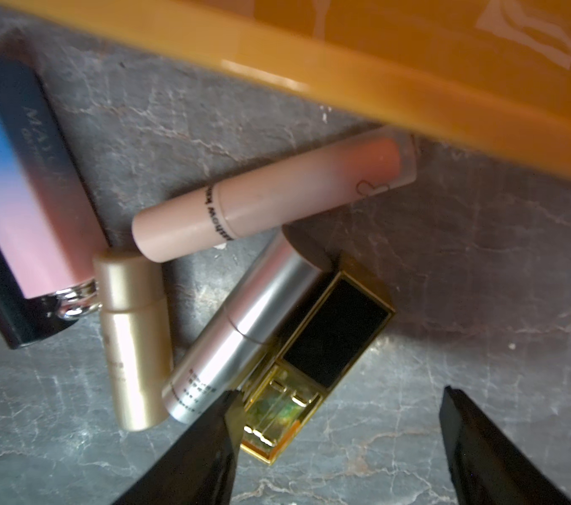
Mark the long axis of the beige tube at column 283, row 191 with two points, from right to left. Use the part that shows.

column 414, row 147 and column 135, row 242

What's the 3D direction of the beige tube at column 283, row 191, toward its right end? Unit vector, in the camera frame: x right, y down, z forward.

[0.93, -0.29, -0.24]

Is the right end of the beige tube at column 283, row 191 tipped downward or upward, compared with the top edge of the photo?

upward

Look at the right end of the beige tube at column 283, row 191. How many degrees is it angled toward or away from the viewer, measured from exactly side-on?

13 deg toward the viewer

